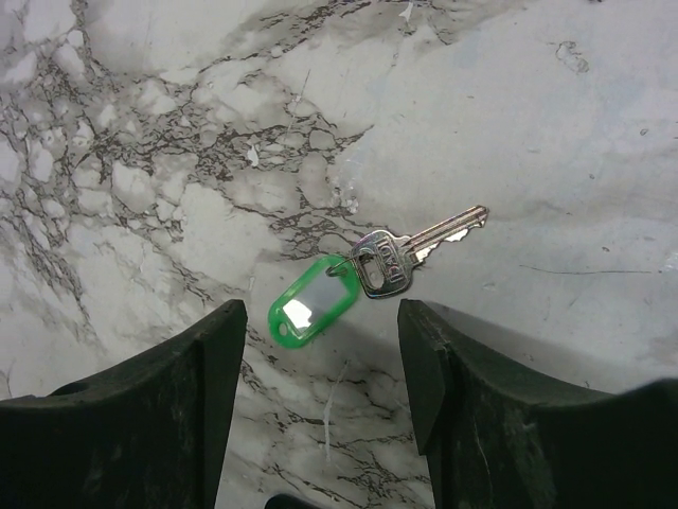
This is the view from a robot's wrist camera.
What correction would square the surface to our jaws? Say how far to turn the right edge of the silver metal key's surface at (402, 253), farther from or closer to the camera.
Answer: turn it farther from the camera by 28°
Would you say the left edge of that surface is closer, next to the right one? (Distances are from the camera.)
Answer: no
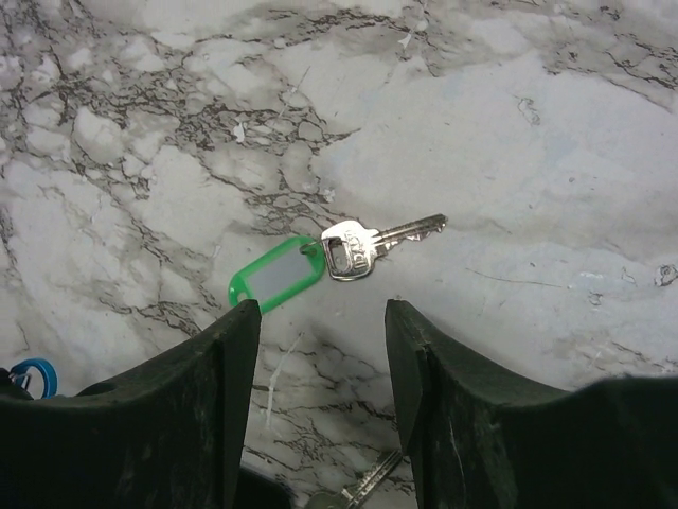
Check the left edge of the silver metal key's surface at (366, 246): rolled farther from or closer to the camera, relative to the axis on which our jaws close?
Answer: farther from the camera
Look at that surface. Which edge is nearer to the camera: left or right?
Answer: the right edge
